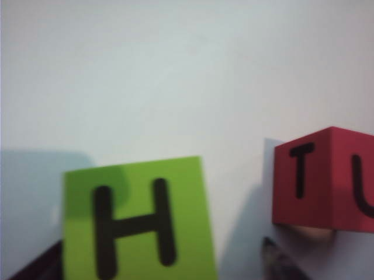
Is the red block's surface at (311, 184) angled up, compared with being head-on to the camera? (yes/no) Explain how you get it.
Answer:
Normal (right, down, forward): (-0.95, -0.20, -0.23)
Result: Yes.
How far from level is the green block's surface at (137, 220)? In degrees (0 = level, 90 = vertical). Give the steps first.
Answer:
Normal (right, down, forward): (0.22, -0.27, -0.94)
Up: (0.26, -0.23, -0.94)
Result: 3°.
